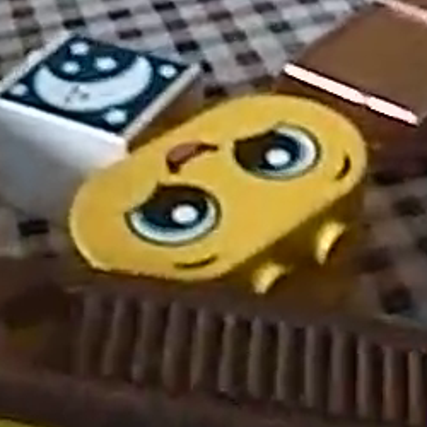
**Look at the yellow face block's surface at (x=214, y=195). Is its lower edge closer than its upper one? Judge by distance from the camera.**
Yes.

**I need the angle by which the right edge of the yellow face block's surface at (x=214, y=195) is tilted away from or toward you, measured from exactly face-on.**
2° toward.

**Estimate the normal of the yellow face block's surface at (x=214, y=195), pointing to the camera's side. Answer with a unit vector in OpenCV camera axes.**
(-0.02, -0.74, -0.67)

